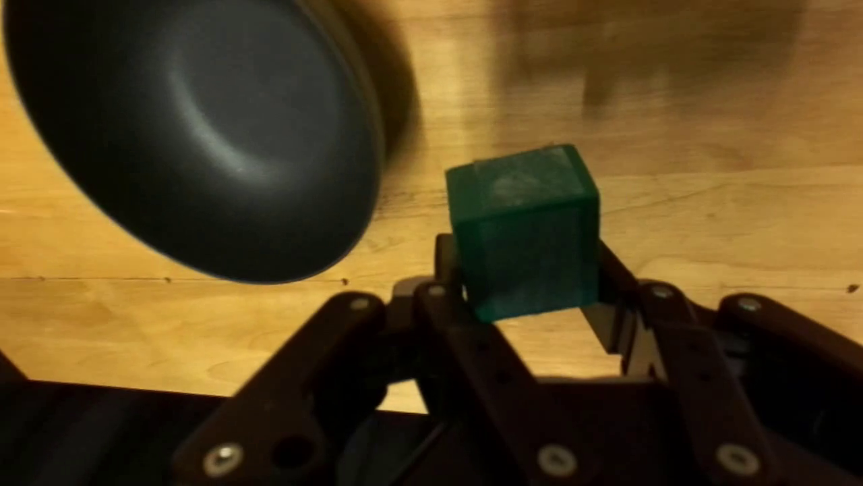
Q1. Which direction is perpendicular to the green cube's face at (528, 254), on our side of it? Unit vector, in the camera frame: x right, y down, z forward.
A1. (0.02, 0.52, -0.85)

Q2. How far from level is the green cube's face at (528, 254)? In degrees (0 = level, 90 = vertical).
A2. 14°.

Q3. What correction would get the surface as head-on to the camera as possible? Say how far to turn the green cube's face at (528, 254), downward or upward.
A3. Turn it up by 33°.

